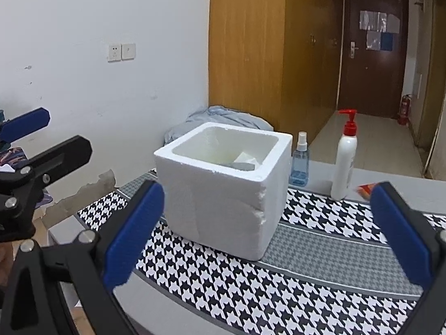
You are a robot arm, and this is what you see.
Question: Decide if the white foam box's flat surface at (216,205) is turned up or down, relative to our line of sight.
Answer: Down.

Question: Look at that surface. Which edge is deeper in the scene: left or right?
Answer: Left.

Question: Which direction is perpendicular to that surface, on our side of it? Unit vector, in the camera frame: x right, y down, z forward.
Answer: [-0.44, 0.44, -0.78]

